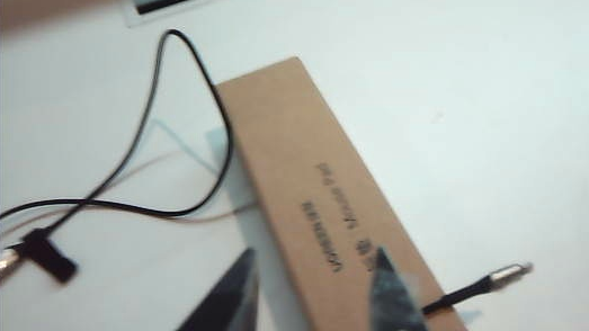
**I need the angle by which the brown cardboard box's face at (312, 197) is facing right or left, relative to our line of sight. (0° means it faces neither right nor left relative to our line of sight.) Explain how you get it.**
Normal (right, down, forward): [-0.13, -0.57, -0.81]
Result: 7 degrees left.

